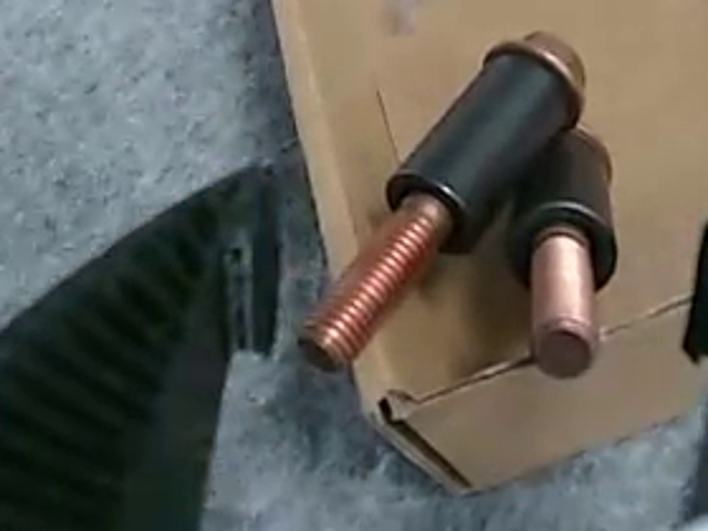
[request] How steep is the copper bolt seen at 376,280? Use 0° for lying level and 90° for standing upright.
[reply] 18 degrees
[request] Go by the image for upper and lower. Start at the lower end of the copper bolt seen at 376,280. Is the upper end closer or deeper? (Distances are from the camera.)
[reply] Deeper
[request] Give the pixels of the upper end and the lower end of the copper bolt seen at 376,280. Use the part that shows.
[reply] 441,203 and 308,361
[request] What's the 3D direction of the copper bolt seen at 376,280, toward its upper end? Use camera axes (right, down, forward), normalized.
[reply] (0.58, -0.65, 0.49)
